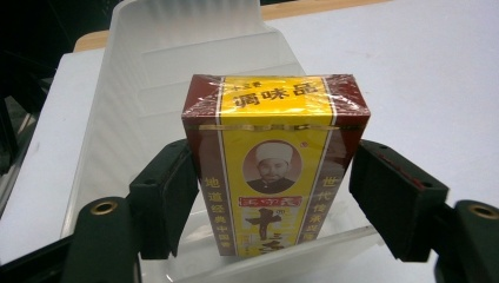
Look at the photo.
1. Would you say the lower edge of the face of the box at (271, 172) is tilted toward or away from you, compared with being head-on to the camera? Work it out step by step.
Normal (right, down, forward): [0.00, 0.66, -0.75]
Result: Away from me.
